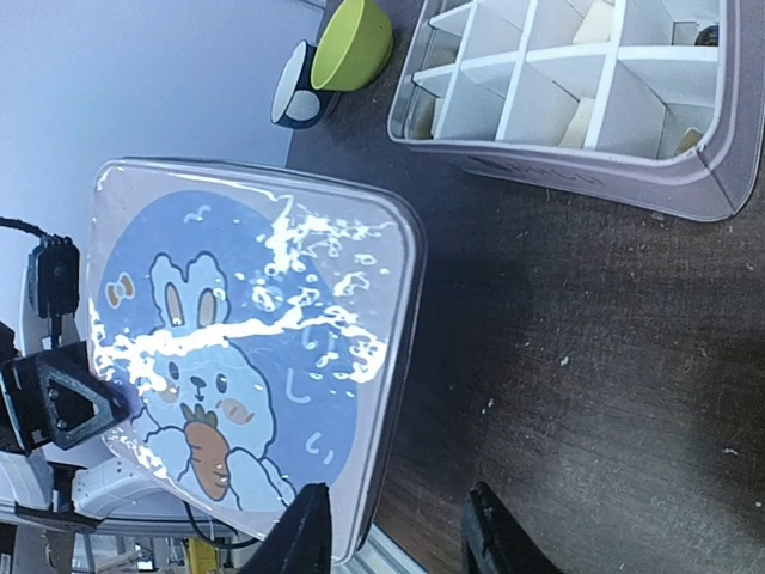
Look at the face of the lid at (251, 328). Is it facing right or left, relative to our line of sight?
Left.
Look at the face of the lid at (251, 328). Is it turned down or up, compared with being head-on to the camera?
Down.
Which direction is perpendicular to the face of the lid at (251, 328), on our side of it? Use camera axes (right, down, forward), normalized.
[-0.28, 0.15, -0.95]
